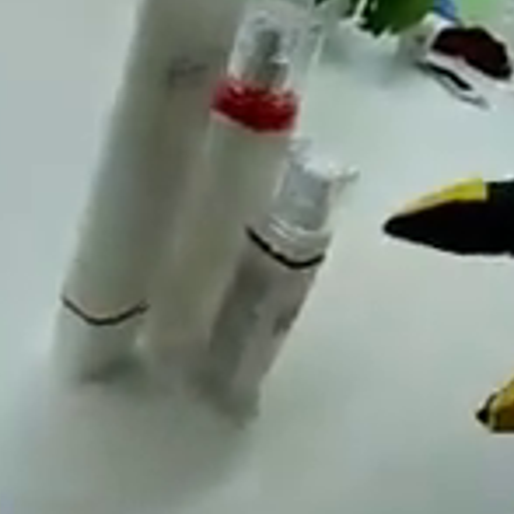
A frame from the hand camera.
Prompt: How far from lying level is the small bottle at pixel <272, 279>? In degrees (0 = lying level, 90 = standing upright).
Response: 89 degrees

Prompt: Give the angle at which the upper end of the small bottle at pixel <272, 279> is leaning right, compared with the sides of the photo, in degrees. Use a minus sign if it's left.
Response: 24

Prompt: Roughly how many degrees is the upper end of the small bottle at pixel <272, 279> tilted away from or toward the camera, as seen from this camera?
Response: 29 degrees toward

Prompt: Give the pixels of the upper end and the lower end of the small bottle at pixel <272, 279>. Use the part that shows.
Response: <325, 155> and <214, 402>

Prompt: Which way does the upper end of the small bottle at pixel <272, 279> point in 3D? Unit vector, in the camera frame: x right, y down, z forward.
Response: x=0.35, y=-0.82, z=-0.46

